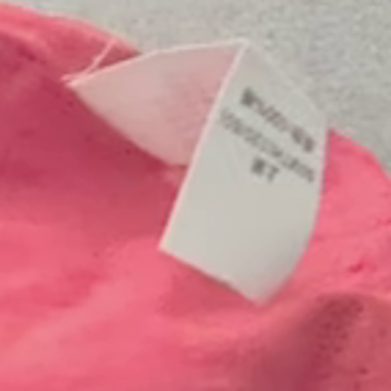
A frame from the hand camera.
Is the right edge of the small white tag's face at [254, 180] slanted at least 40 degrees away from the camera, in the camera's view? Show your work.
Normal (right, down, forward): [0.72, -0.21, -0.67]
Result: yes

